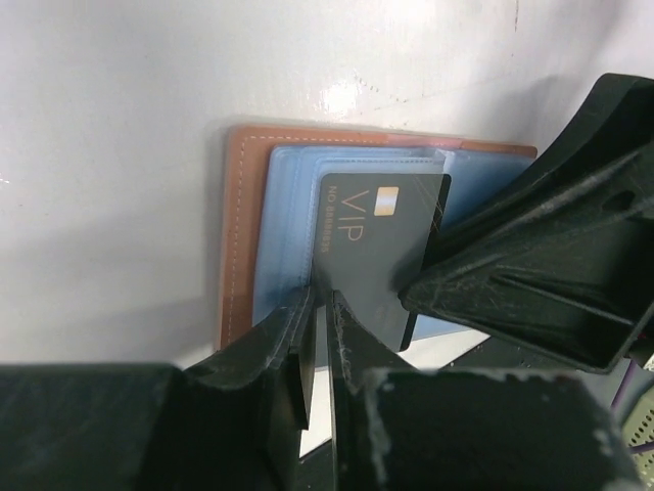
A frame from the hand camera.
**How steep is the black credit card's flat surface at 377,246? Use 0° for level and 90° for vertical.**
4 degrees.

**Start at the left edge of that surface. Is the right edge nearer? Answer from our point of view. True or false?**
False.

